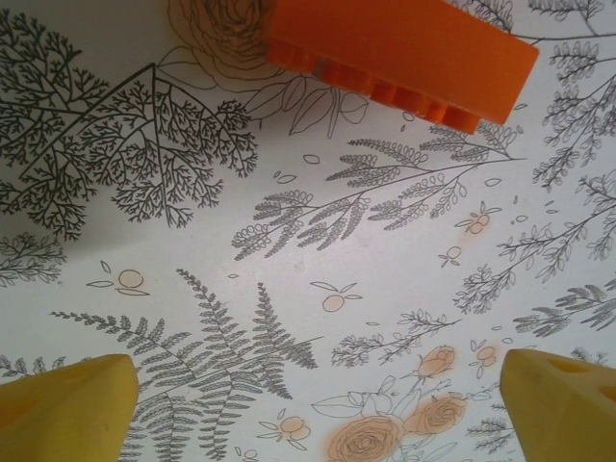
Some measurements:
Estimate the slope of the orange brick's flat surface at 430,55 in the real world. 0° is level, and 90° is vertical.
2 deg.
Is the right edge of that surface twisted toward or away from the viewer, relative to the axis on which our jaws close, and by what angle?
10 deg away.
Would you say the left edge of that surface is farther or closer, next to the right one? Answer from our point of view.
Closer.
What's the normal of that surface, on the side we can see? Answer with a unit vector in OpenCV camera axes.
(0.17, 0.42, -0.89)
